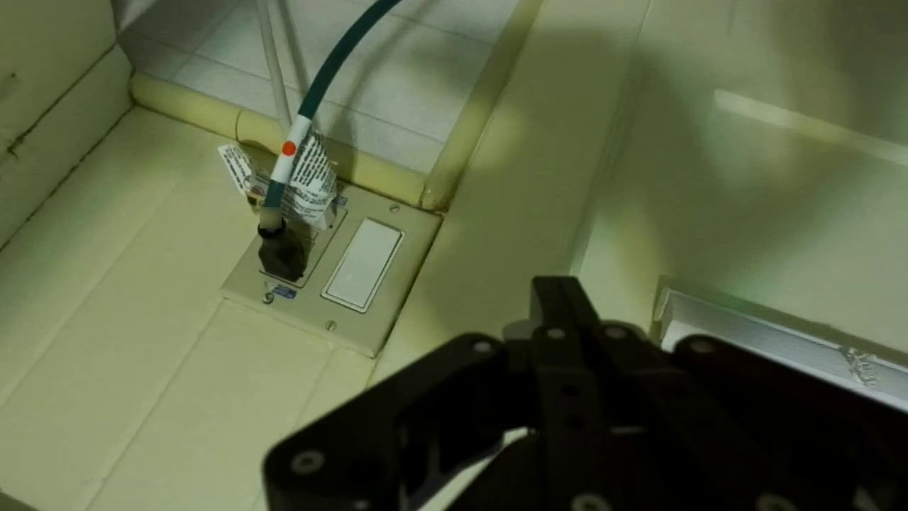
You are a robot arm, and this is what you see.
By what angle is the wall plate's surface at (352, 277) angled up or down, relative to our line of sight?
24 degrees up.
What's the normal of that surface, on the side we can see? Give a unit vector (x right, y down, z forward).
x=0.06, y=-0.45, z=-0.89
